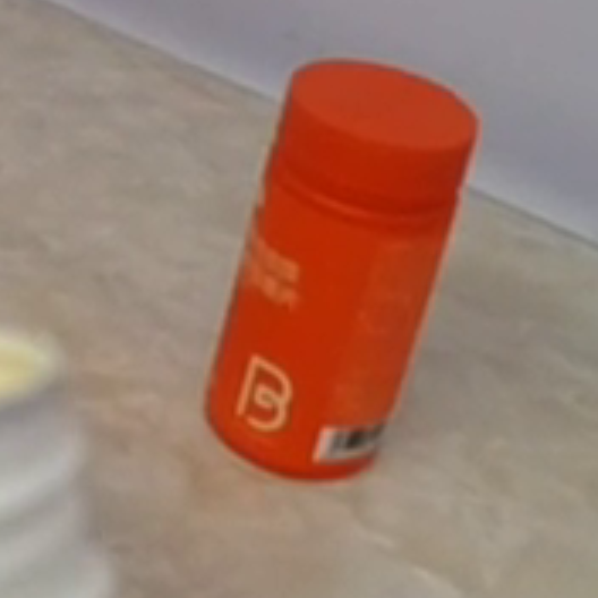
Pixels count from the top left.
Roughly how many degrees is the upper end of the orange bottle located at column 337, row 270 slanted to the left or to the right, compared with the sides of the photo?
to the right by 17°
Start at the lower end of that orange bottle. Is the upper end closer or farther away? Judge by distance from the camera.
closer
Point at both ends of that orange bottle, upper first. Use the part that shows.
column 395, row 69 and column 274, row 470
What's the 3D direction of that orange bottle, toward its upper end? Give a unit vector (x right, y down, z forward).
[0.25, -0.84, -0.48]
